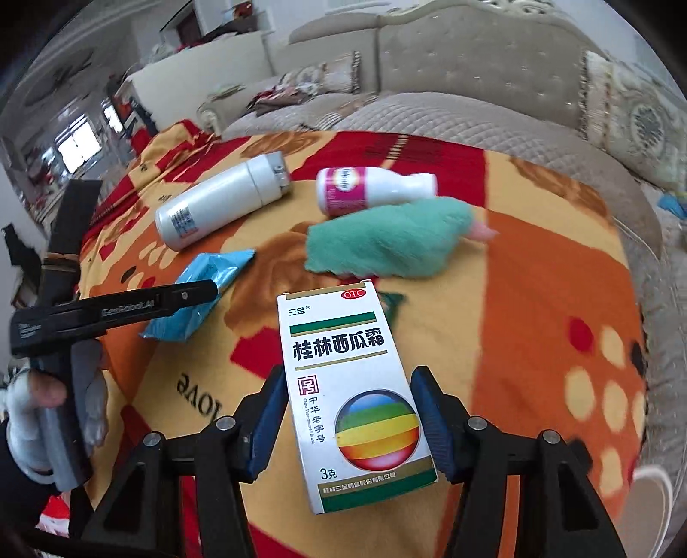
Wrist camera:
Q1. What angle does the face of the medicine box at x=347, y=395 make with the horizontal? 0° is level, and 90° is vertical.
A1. 10°

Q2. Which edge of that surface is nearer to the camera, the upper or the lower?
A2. lower

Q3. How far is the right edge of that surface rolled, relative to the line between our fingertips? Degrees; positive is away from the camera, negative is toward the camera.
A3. -1

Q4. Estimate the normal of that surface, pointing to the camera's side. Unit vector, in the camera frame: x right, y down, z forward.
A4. (-0.02, -0.71, -0.71)

